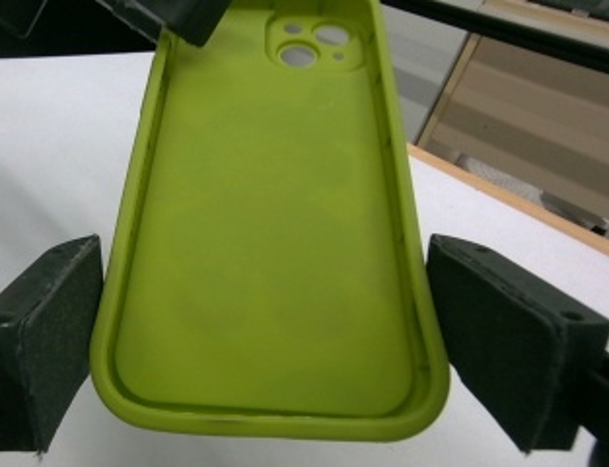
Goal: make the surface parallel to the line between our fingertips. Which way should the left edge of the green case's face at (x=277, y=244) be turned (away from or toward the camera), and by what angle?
Turn it toward the camera by 2°.
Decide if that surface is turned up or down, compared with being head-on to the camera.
Up.
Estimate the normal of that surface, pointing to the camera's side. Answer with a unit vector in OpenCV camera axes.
x=0.13, y=-0.52, z=-0.85
